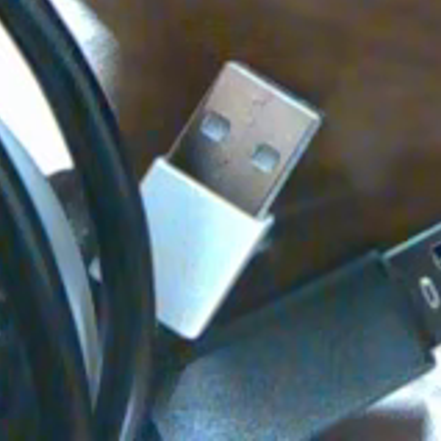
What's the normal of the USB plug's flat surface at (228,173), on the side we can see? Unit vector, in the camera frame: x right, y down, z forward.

x=-0.18, y=0.30, z=-0.93

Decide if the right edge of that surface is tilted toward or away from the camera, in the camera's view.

Toward

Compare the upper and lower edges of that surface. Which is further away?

Lower

